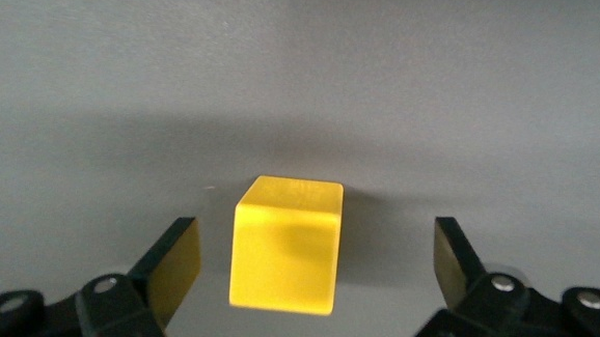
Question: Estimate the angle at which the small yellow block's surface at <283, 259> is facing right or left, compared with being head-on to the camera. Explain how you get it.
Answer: Normal (right, down, forward): x=-0.09, y=0.27, z=-0.96
Result: Left by 8°

